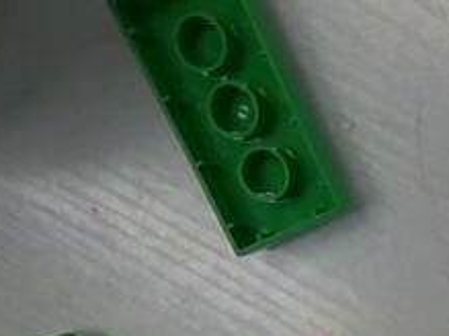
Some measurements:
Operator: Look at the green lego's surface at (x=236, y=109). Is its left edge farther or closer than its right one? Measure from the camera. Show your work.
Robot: Normal (right, down, forward): x=-0.38, y=-0.02, z=-0.92
Result: farther
